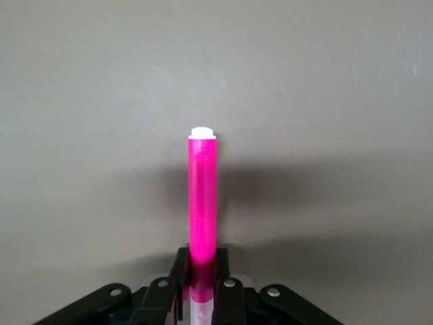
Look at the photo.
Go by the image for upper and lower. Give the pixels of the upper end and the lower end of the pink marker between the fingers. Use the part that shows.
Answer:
column 202, row 127 and column 203, row 324
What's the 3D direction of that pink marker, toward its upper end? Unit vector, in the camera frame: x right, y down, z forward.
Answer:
x=0.01, y=-0.99, z=-0.15
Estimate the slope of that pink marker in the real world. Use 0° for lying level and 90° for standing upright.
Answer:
4 degrees
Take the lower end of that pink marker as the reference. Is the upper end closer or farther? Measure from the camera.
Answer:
closer
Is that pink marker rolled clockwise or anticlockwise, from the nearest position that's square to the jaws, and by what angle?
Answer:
clockwise by 2 degrees
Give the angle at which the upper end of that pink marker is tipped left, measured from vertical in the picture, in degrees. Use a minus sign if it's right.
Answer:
0
